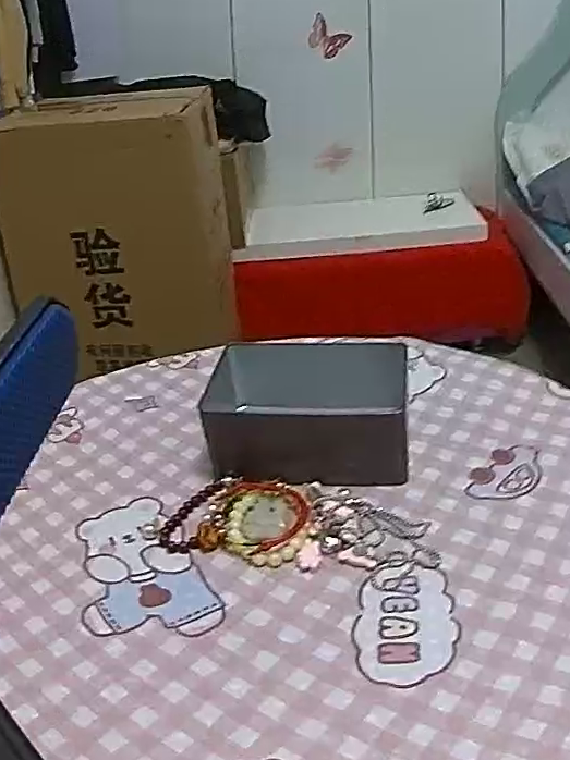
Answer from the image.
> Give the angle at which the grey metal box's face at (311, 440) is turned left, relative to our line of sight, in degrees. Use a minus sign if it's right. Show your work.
Normal (right, down, forward): x=-0.17, y=0.55, z=-0.82
Result: 10
